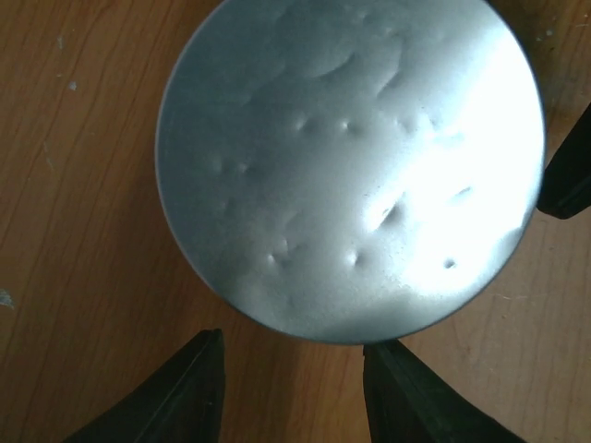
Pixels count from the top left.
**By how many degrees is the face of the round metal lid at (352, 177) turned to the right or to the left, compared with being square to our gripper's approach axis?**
0 degrees

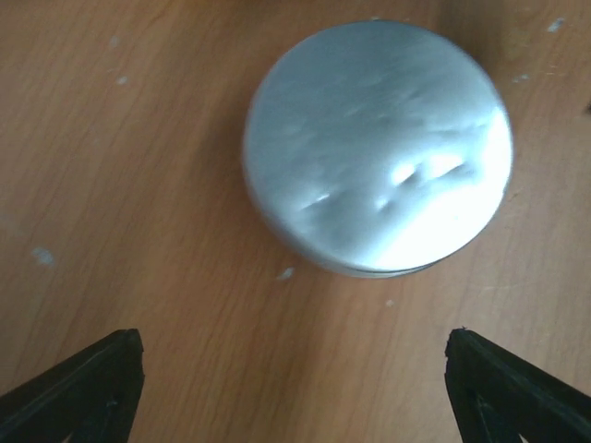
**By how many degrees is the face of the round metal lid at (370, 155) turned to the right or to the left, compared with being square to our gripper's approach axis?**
1 degree to the right

